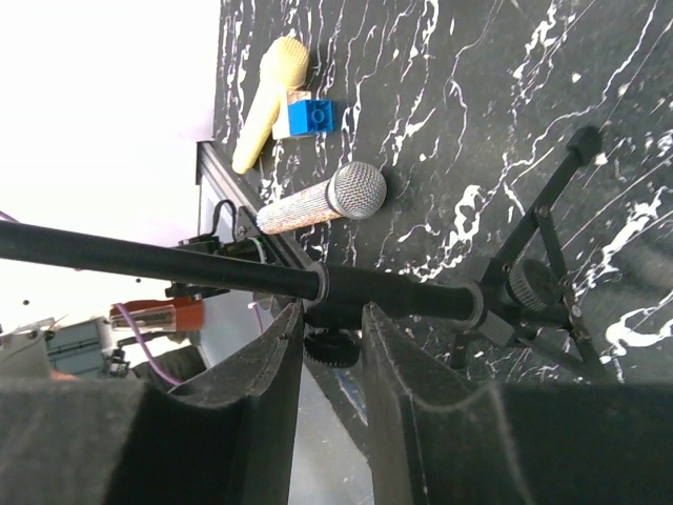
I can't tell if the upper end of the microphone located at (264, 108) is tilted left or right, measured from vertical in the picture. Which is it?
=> right
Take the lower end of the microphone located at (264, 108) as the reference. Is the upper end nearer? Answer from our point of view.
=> yep
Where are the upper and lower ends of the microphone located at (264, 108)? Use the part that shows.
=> (294, 39) and (237, 172)
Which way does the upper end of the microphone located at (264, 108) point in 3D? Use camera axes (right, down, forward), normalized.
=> (0.41, -0.31, -0.86)
